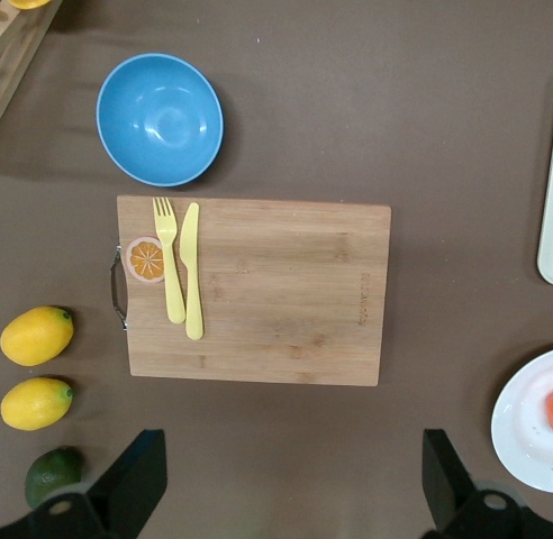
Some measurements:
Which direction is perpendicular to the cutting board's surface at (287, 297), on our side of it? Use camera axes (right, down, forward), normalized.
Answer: x=-0.11, y=0.24, z=-0.96
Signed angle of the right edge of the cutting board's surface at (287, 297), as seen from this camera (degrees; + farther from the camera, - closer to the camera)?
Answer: -5
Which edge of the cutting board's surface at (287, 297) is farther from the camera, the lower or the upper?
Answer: Lower
